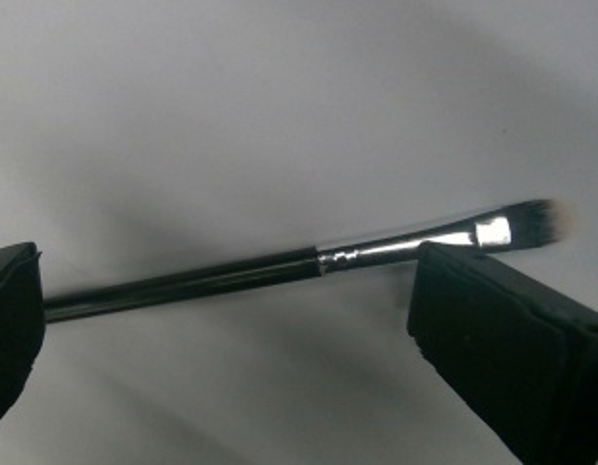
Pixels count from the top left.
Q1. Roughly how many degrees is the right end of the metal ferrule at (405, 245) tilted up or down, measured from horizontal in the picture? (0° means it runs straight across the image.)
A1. 13 degrees up

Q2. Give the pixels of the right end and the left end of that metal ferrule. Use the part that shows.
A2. (508, 222) and (318, 265)

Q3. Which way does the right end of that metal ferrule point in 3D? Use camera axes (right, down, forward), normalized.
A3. (0.97, -0.24, 0.02)

